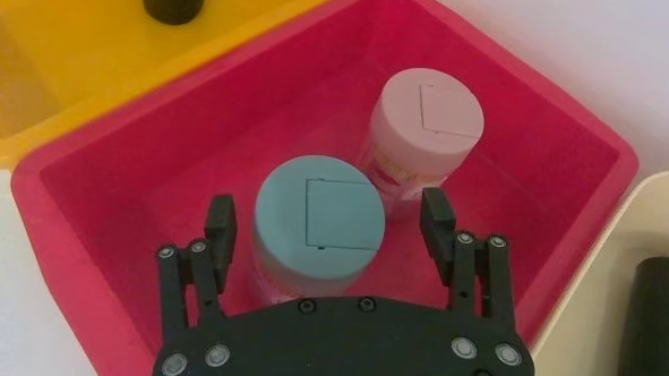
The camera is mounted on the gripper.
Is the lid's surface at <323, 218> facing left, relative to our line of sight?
no
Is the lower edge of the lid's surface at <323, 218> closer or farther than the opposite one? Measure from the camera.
closer
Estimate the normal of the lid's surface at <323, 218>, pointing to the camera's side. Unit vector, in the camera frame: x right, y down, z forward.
x=0.18, y=-0.38, z=-0.91
